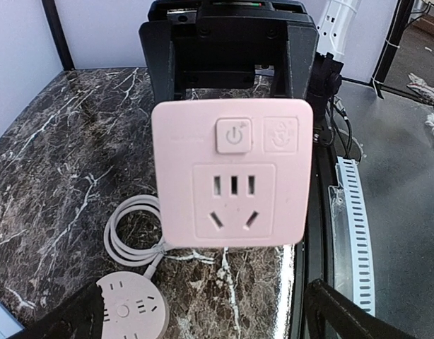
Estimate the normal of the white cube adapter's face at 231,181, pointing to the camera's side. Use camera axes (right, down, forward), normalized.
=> [-0.06, 0.22, -0.97]
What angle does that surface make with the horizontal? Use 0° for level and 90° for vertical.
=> 51 degrees.
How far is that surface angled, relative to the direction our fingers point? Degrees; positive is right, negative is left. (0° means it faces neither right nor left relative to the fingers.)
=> -6
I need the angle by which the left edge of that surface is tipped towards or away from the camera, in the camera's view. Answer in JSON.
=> {"direction": "none", "degrees": 0}
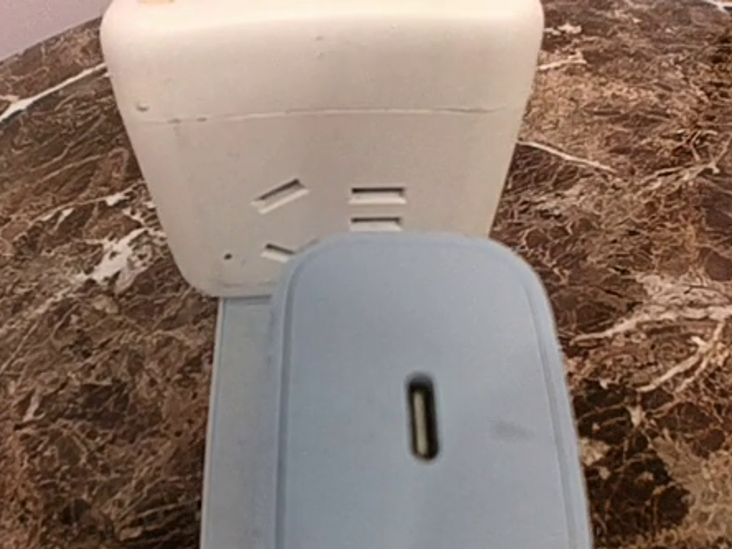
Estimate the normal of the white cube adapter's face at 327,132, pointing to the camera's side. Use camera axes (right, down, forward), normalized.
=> [0.05, 0.77, -0.64]
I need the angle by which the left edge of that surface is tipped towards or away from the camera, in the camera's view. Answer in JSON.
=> {"direction": "towards", "degrees": 1}
